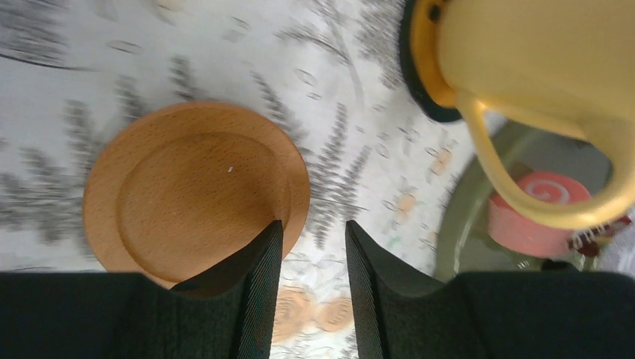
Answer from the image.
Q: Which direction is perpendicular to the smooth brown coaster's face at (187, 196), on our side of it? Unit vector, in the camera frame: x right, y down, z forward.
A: x=0.42, y=0.36, z=-0.83
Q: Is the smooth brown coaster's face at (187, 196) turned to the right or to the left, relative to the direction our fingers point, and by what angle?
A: 28° right
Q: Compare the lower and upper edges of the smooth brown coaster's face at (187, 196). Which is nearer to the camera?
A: Upper
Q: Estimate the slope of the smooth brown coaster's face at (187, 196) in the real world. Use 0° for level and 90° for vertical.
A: 1°
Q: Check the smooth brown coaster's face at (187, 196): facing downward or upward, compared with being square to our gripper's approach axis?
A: Up
